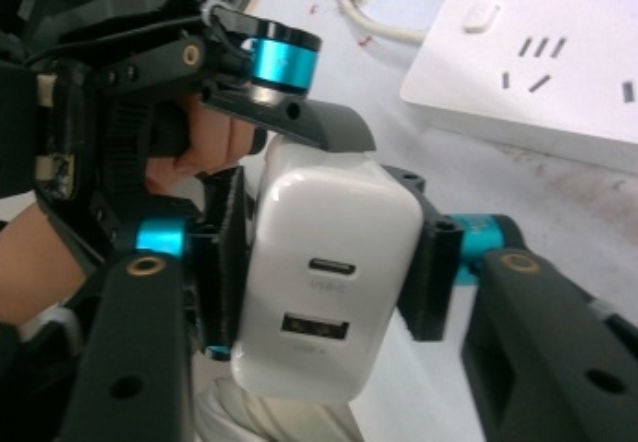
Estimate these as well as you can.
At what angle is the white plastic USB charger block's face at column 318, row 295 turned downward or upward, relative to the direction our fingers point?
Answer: down by 2 degrees
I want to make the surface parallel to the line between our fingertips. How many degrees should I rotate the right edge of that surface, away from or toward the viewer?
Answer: turn it away from the viewer by 5 degrees
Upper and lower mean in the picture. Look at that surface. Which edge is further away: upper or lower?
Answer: lower
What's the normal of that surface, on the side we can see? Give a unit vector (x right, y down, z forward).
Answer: (0.01, 0.35, -0.94)
